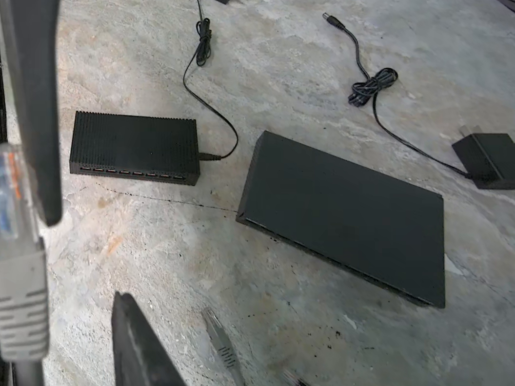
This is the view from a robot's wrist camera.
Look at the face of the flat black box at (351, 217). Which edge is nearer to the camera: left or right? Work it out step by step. Normal (right, down, forward): x=0.36, y=-0.38, z=-0.85
Result: the left edge
